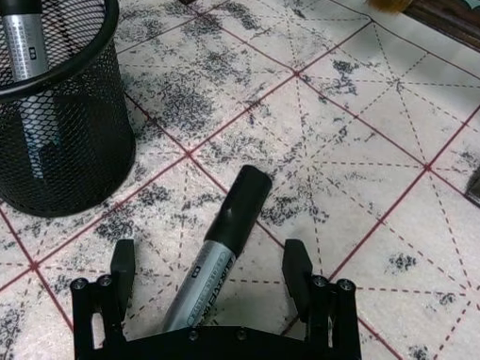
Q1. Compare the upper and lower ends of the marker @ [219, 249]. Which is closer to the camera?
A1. lower

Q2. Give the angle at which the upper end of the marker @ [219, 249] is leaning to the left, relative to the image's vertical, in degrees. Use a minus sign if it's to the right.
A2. -26

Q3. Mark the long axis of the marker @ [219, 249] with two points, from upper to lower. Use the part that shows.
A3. [258, 169] and [176, 339]

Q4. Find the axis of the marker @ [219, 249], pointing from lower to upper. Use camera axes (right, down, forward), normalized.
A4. x=0.40, y=-0.79, z=0.46

